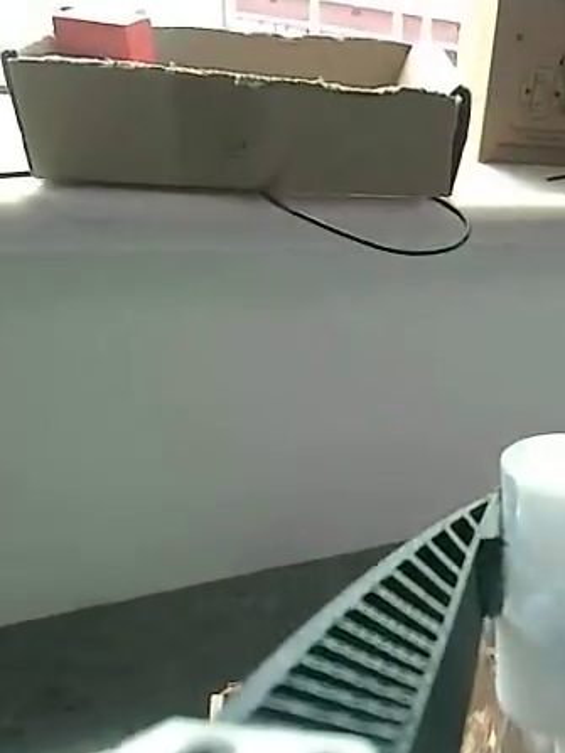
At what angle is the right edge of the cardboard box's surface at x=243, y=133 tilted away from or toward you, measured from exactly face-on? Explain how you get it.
Normal (right, down, forward): [0.00, 0.67, -0.74]
Result: 3° toward
